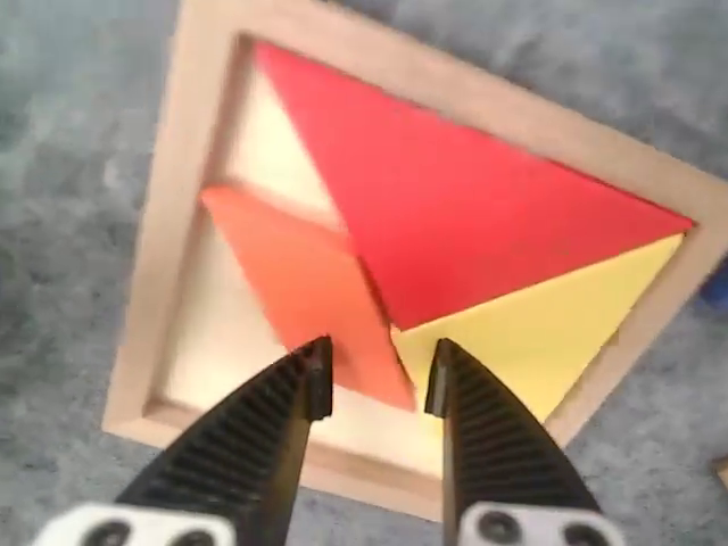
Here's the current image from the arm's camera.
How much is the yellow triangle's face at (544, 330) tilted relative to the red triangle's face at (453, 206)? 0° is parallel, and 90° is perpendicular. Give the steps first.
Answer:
Normal (right, down, forward): [-0.04, 0.51, -0.86]
Other normal: [-0.05, 0.49, -0.87]
Result: 1 deg
